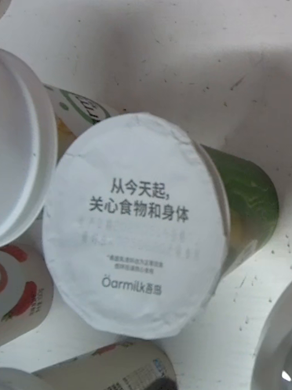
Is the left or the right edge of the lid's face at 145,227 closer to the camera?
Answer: Right.
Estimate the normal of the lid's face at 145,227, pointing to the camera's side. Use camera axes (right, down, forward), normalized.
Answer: (-0.63, 0.03, -0.77)
